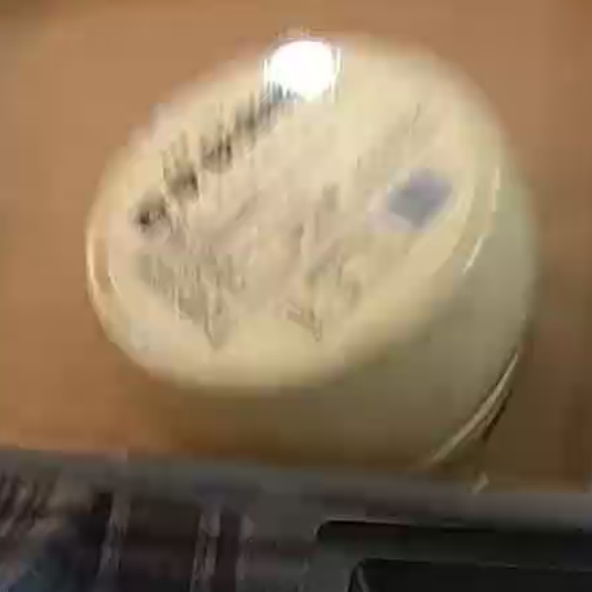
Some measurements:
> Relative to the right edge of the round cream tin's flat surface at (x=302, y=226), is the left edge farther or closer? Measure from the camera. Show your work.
Normal (right, down, forward): [-0.26, -0.52, -0.81]
Result: Farther
